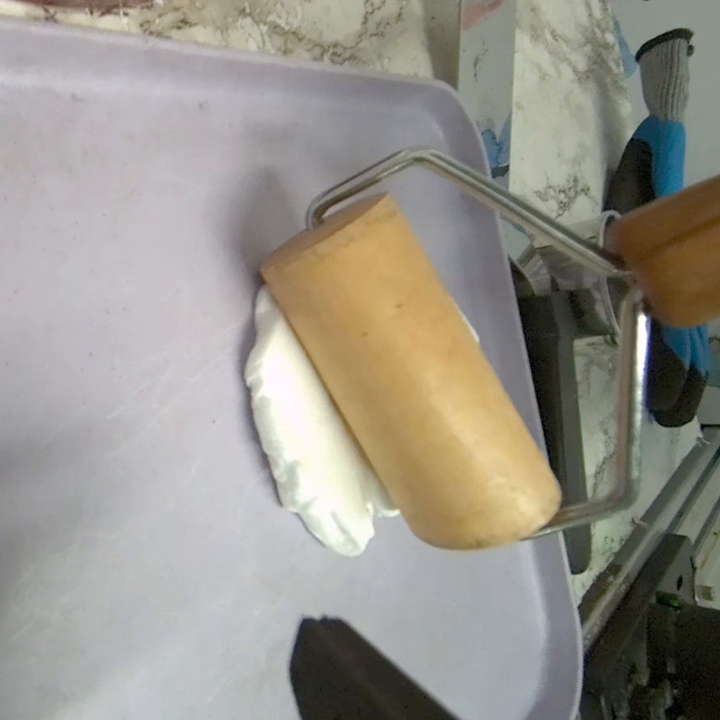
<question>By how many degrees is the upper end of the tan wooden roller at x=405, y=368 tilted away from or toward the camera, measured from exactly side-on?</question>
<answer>Toward by 21 degrees.</answer>
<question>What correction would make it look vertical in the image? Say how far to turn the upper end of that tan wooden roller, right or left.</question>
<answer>Turn it right by 28 degrees.</answer>
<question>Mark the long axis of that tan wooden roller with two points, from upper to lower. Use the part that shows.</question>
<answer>x=326, y=217 and x=498, y=545</answer>
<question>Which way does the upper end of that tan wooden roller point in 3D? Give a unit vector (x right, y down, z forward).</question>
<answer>(-0.41, -0.86, -0.31)</answer>
